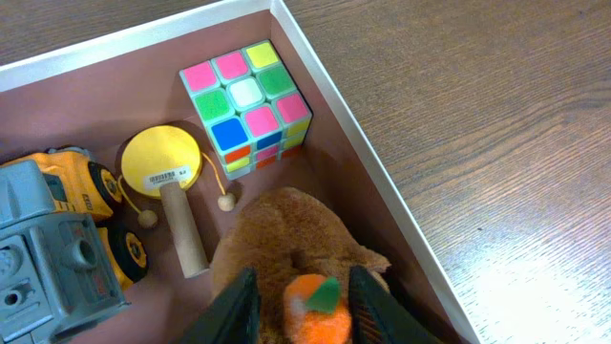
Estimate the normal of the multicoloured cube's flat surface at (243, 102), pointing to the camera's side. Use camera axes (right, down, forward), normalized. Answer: x=0.13, y=-0.25, z=-0.96
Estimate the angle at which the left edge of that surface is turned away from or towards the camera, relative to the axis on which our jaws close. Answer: 7° towards
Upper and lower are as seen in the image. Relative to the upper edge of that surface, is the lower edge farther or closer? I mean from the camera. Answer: closer
